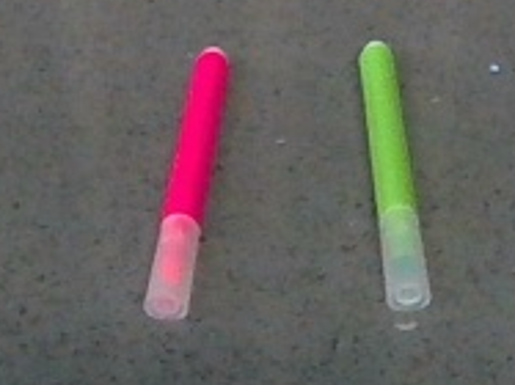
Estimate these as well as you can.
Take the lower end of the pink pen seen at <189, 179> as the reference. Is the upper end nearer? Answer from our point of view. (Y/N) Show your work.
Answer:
Ends: upper <215, 47>; lower <162, 319>
Axis, lower to upper (right, down, forward): (0.09, -0.74, 0.66)
Result: N
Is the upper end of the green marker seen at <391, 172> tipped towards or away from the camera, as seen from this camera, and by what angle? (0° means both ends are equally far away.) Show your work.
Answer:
Ends: upper <374, 42>; lower <410, 310>
Axis, lower to upper (right, down, forward): (0.00, -0.73, 0.68)
Result: 44° away from the camera
